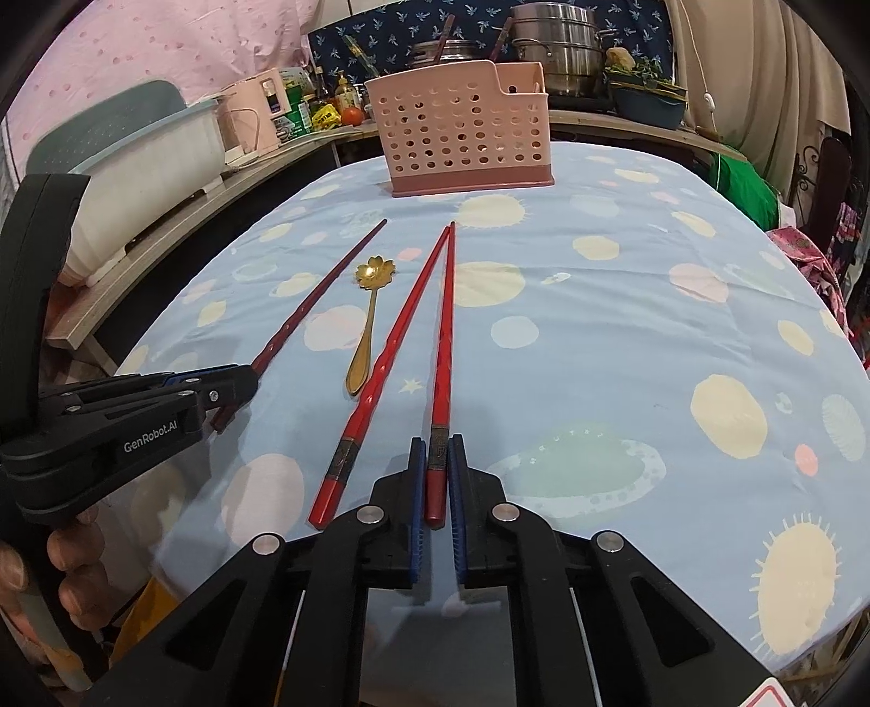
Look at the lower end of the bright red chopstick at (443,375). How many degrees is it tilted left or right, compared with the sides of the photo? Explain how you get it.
Ends: lower (432,528); upper (453,222)
Result: 4° left
